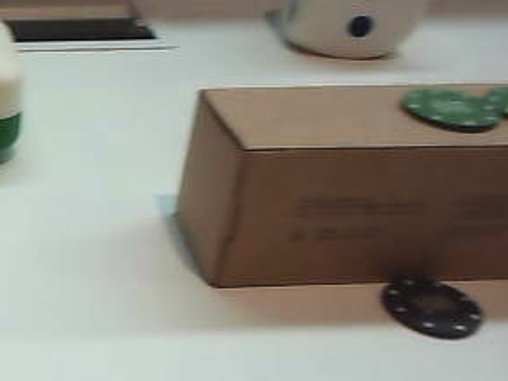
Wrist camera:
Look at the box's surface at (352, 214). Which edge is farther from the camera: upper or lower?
the lower edge

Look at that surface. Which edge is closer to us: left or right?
the left edge

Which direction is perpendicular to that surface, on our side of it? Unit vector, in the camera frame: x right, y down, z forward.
[0.35, 0.47, -0.81]

